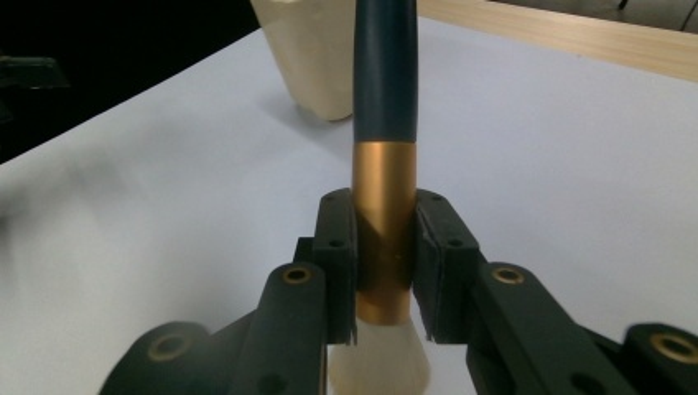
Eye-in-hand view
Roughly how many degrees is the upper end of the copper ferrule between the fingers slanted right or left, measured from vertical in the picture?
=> 0 deg
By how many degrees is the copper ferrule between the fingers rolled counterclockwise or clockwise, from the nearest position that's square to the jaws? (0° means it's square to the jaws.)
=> 3 deg counterclockwise
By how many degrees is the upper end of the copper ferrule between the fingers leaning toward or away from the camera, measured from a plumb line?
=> 24 deg away
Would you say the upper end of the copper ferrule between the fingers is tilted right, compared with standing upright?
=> yes
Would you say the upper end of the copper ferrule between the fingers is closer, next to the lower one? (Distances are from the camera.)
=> yes
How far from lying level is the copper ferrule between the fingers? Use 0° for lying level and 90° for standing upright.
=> 62 deg
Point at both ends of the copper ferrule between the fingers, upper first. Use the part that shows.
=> (385, 142) and (385, 323)
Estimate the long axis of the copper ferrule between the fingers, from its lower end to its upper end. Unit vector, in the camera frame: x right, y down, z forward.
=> x=-0.04, y=-0.92, z=-0.40
